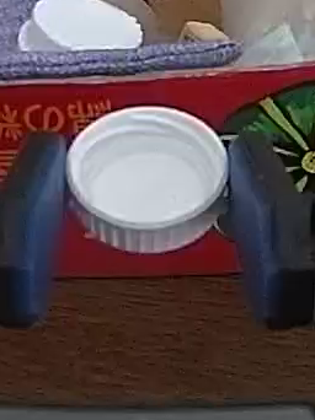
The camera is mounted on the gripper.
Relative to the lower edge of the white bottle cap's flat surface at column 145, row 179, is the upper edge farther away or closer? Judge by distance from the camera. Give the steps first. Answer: Normal (right, down, forward): (-0.03, -0.51, -0.86)
Result: farther away
